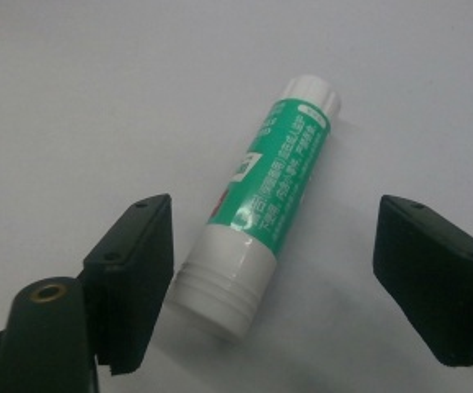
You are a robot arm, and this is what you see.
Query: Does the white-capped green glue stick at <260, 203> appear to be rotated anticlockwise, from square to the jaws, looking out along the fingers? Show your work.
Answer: Ends: upper <321, 79>; lower <199, 326>
Axis, lower to upper (right, down, forward): (0.43, -0.79, 0.43)
Fingers: (-0.01, -0.31, 0.95)
Result: nope
